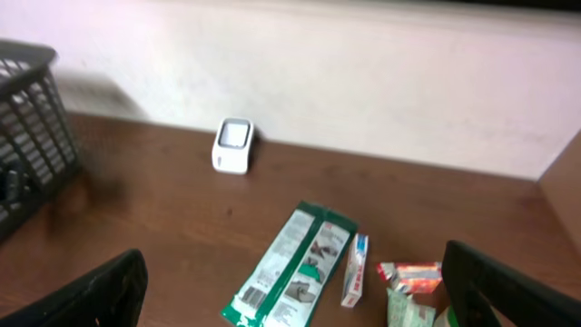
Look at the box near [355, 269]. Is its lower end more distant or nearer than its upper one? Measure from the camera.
Nearer.
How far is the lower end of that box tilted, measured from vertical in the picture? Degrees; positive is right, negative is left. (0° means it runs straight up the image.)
-8
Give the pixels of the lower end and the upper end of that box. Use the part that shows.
[349, 307] and [360, 234]
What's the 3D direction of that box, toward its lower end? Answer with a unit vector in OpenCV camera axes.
[-0.28, 0.68, -0.67]
